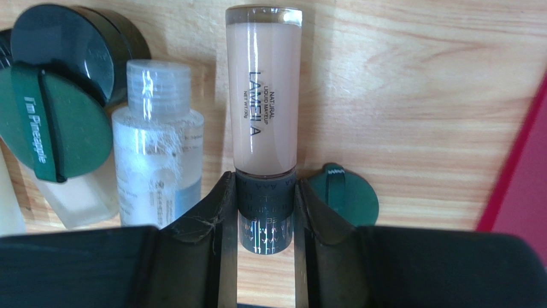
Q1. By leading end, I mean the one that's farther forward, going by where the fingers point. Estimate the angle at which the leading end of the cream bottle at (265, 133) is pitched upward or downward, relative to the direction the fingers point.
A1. 58° upward.

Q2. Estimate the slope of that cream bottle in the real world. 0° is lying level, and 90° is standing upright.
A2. 4°.

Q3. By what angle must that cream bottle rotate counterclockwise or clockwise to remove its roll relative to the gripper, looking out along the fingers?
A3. Turn it 1° counterclockwise.

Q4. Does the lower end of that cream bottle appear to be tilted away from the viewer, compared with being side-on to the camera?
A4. Yes.

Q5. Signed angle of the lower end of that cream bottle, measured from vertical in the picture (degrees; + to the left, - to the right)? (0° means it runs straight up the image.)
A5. 0

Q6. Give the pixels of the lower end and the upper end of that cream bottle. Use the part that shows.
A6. (265, 254) and (264, 5)

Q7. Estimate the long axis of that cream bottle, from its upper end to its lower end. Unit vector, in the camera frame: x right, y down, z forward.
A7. x=-0.01, y=0.95, z=0.32

